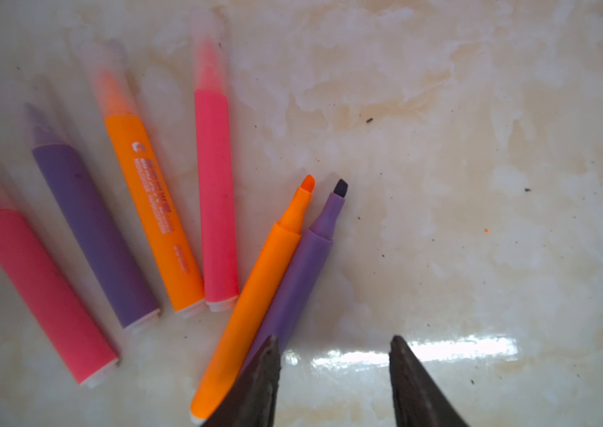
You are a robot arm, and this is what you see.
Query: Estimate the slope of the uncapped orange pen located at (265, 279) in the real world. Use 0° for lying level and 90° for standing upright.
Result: 2°
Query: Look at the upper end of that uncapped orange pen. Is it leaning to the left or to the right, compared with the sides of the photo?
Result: To the right
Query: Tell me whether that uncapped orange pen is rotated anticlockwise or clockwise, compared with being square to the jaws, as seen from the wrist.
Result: Clockwise
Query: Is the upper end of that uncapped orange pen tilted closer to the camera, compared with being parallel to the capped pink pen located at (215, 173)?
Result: Yes
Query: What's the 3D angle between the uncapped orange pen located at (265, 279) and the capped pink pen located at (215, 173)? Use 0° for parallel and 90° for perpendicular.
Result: 31°
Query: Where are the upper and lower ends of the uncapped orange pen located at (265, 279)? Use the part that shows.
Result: (312, 176) and (200, 420)
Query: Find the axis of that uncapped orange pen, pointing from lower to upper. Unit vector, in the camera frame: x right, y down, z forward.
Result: [0.44, -0.90, -0.07]
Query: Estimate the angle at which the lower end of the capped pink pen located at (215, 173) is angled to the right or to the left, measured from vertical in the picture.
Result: To the right by 3°
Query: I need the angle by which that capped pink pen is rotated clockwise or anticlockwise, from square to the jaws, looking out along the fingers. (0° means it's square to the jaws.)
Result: Anticlockwise by 5°
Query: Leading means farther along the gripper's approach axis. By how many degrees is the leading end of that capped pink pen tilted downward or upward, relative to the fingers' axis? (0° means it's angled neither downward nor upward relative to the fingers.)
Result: Upward by 62°
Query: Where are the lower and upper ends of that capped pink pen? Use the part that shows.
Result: (224, 310) and (206, 11)
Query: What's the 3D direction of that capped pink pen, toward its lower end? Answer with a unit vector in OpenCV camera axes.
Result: [0.07, 1.00, -0.03]
